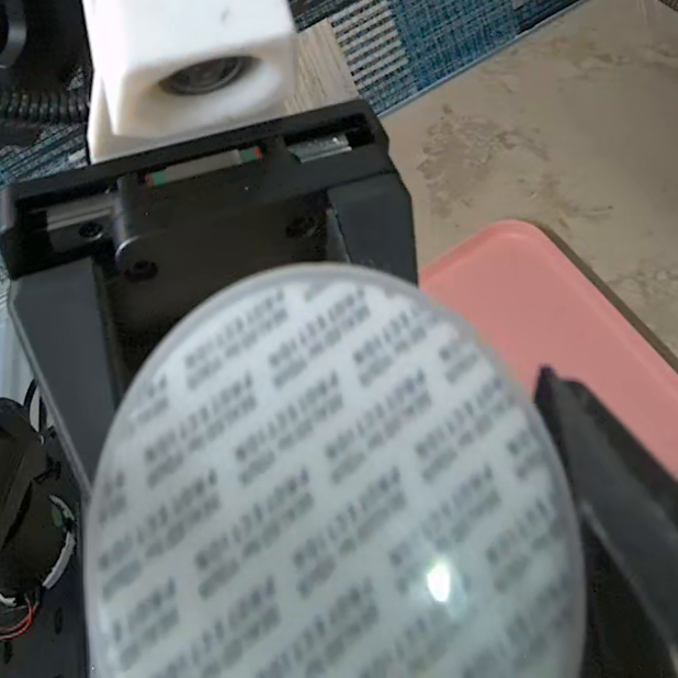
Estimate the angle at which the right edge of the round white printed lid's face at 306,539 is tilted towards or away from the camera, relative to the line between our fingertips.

1° towards

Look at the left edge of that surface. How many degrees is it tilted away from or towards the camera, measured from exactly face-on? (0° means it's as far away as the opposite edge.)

2° towards

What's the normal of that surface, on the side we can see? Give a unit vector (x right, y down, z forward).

[0.07, -0.22, -0.97]

